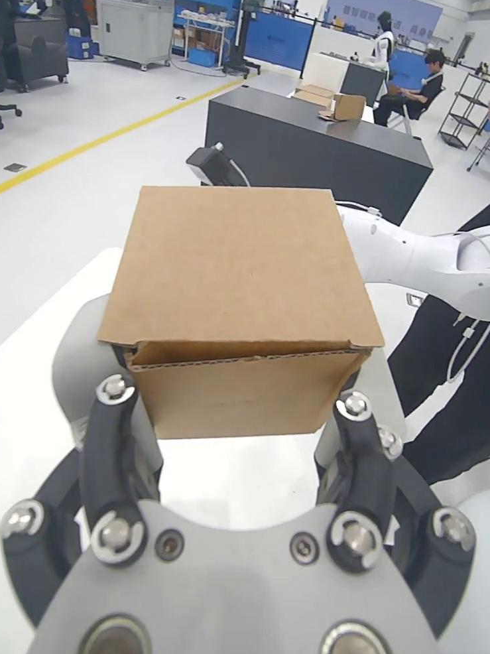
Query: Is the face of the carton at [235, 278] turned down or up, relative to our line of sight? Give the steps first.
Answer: Normal (right, down, forward): x=0.08, y=-0.55, z=-0.83
Result: Up.
